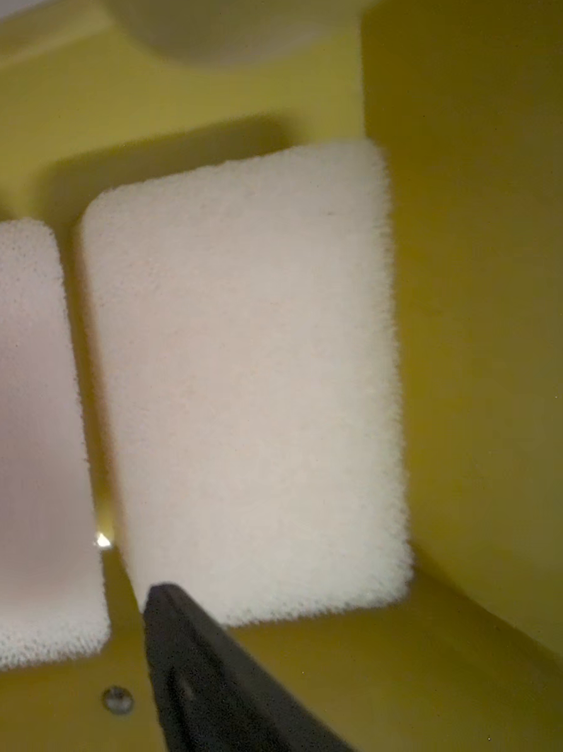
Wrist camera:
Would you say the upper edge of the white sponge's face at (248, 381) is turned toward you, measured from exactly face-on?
yes
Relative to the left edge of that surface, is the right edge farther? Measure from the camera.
yes
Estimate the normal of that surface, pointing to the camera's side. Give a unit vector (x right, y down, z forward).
x=0.53, y=0.13, z=-0.84
